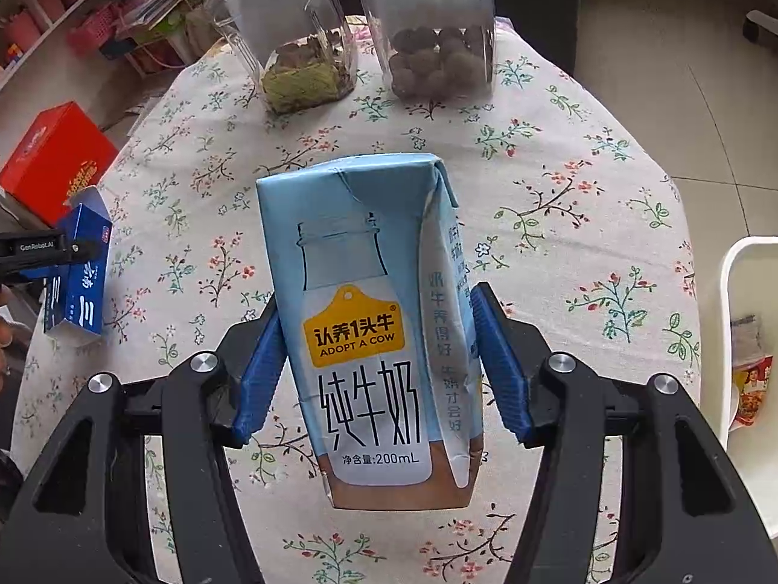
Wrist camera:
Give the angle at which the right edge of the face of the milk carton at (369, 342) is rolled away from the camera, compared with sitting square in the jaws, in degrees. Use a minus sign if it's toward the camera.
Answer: -3
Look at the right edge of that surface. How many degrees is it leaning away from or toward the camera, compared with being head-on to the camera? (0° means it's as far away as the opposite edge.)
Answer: 5° toward the camera
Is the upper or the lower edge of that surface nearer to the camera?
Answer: The upper edge
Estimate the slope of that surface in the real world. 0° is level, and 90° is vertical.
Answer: 27°
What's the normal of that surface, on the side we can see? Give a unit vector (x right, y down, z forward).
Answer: (-0.03, 0.08, -1.00)
